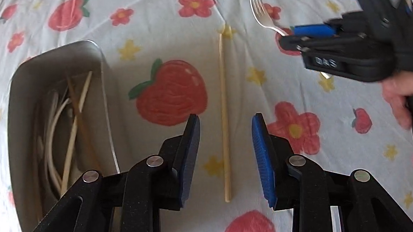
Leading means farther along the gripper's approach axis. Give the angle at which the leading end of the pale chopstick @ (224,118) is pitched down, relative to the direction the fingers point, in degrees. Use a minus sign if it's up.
-42
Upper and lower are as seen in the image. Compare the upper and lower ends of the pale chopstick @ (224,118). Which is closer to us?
Lower.
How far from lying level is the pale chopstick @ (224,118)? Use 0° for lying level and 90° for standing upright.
0 degrees.
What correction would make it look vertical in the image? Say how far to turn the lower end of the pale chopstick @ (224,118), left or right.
Turn it 3 degrees left.
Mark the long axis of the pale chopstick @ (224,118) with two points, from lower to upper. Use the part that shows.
(229,202) and (220,33)
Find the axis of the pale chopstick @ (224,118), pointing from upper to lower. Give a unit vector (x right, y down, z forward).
x=0.01, y=0.94, z=-0.34
